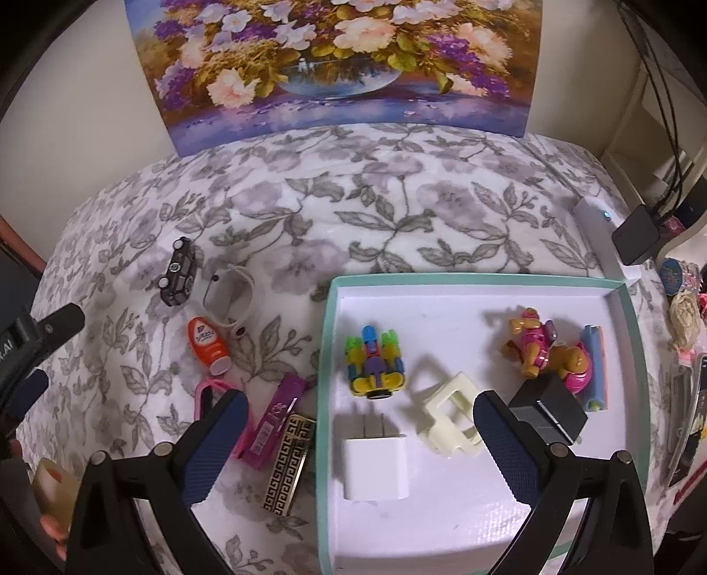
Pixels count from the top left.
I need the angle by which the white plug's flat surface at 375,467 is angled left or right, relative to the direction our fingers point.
Left by 5 degrees.

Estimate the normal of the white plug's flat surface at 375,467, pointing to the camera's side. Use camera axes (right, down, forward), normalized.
x=-0.08, y=-0.47, z=-0.88

